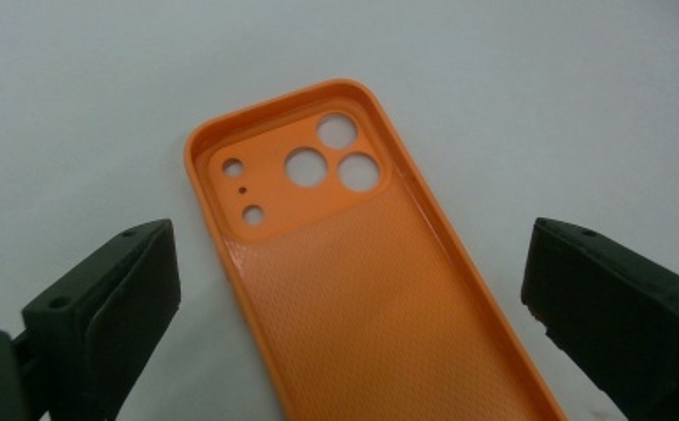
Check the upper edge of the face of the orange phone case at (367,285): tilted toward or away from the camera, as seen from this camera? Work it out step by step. Normal (right, down, forward): (0.15, -0.34, -0.93)
Result: Away from the camera
